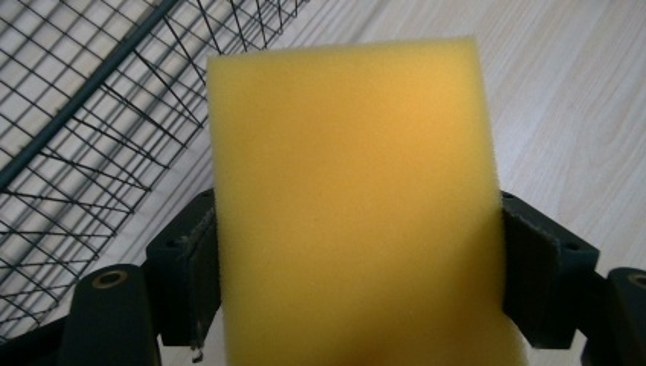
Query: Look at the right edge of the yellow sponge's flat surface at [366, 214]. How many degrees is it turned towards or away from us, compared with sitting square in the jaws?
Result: 1 deg away from us.
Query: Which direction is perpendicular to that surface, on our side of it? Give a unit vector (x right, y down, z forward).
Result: x=0.02, y=-0.05, z=-1.00
